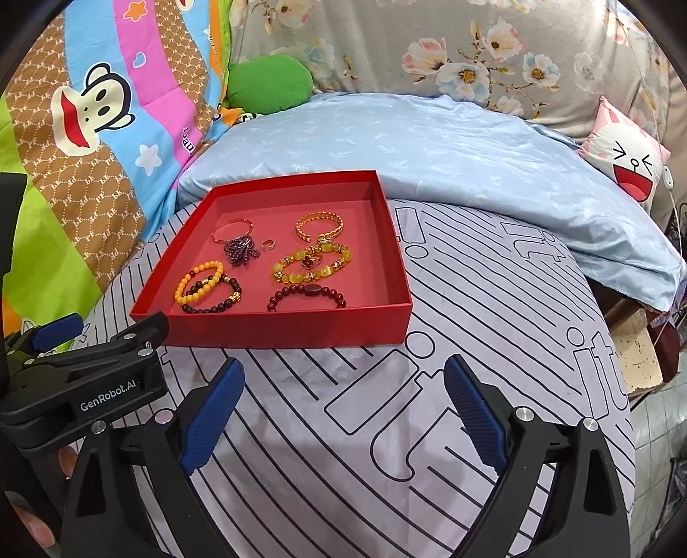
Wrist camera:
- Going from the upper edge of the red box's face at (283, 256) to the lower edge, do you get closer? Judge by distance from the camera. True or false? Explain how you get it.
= Normal (right, down, forward): (-0.04, -0.70, -0.71)
Result: true
